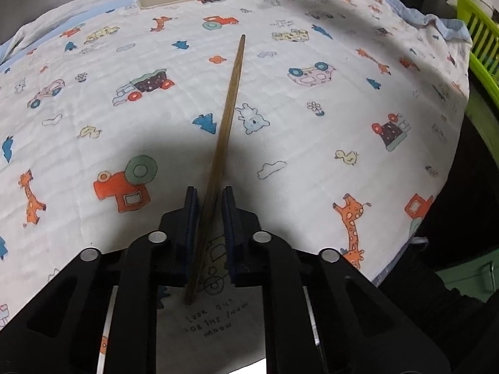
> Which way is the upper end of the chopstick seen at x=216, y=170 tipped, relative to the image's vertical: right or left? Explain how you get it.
Ends: upper x=243, y=34; lower x=187, y=304
Result: Right.
